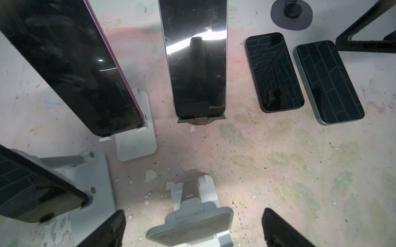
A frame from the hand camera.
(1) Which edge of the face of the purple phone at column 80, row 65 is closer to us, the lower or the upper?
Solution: Upper
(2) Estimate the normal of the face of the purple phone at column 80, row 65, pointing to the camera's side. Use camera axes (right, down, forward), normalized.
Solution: (0.21, 0.66, -0.72)
